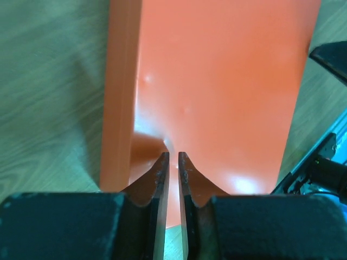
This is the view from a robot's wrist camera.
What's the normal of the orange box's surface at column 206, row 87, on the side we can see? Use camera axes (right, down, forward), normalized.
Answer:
x=0.54, y=0.23, z=-0.81
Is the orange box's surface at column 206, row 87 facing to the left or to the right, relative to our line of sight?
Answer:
To the right.
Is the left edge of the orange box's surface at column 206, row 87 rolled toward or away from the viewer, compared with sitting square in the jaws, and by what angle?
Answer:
33 deg toward the viewer.
